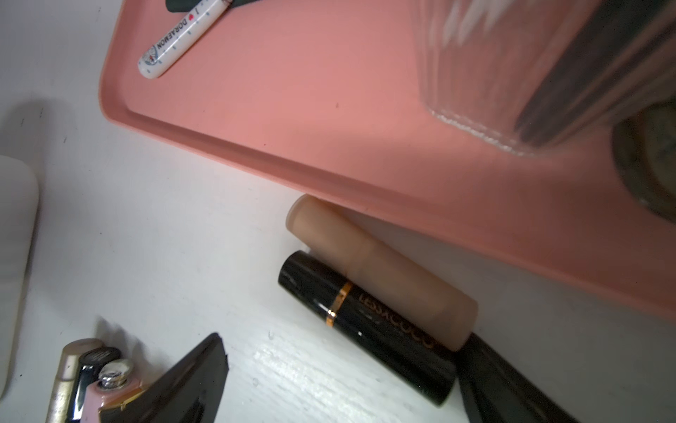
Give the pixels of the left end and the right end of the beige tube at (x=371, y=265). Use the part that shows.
(x=290, y=209) and (x=470, y=334)
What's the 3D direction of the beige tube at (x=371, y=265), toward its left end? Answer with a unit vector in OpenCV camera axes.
(-0.82, -0.49, 0.30)
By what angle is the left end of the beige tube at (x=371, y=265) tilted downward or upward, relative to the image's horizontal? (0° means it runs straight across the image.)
35 degrees upward
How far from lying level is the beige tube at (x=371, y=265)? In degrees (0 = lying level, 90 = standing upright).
2 degrees
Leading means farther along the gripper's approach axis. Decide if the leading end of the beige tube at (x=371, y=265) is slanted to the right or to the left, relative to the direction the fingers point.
To the left
